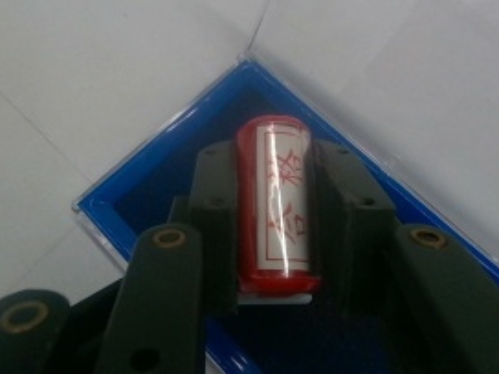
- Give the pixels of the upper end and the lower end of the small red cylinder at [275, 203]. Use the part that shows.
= [274, 116] and [275, 296]
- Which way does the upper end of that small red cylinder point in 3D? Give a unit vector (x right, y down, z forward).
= (0.02, -0.95, 0.32)
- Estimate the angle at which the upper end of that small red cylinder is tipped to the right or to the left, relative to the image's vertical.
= 0 deg.
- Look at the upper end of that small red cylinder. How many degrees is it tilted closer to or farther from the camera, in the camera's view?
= 17 deg farther from the camera.
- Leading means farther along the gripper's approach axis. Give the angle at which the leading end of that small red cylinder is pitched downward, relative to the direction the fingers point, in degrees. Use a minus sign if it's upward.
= -50
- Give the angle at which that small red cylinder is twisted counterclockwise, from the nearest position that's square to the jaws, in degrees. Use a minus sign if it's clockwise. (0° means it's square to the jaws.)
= -2
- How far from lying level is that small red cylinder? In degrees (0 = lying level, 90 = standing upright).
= 3 deg.
